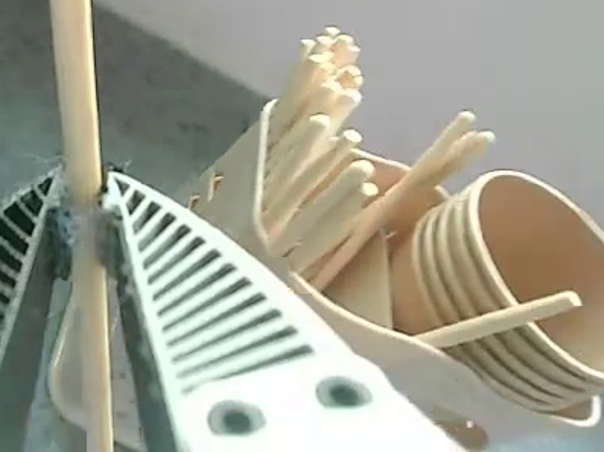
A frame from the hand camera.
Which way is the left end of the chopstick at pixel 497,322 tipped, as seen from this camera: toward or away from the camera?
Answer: Away
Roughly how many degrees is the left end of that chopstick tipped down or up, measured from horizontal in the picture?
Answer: 16° down
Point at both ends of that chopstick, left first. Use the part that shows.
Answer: 419,344 and 579,297
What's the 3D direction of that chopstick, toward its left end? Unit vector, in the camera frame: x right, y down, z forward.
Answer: [-0.76, 0.37, 0.53]
